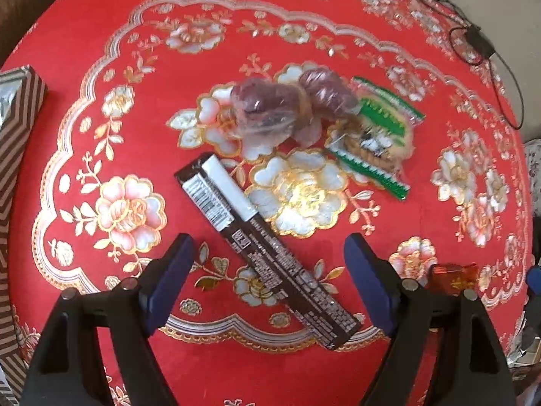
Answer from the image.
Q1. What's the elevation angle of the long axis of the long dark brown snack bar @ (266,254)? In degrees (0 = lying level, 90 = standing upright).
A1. 0 degrees

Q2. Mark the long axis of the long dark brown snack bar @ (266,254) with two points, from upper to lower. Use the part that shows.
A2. (192,160) and (347,341)

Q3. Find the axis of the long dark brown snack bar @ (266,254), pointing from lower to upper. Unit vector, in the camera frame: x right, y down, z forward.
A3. [-0.64, -0.77, 0.02]

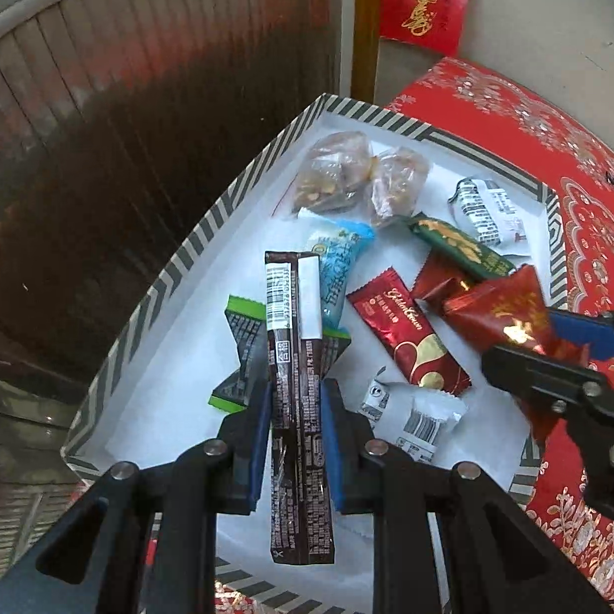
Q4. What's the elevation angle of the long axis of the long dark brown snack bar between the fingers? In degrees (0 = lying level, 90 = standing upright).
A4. 5 degrees

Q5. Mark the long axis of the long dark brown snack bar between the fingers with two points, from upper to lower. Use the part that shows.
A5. (290,250) and (303,565)

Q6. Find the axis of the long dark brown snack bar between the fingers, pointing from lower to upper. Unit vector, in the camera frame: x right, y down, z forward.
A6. [-0.05, -0.94, 0.33]

